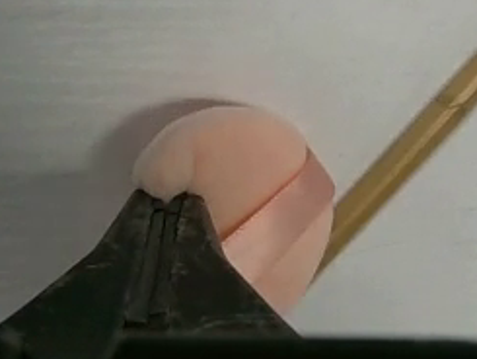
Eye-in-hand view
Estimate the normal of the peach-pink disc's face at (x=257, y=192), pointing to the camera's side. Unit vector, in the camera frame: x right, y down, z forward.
x=0.54, y=0.11, z=-0.83
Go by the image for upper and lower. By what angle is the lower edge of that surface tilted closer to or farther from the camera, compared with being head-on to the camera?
9° farther
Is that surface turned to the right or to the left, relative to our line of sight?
right
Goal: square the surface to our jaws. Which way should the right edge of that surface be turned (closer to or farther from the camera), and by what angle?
turn it 31° closer to the camera
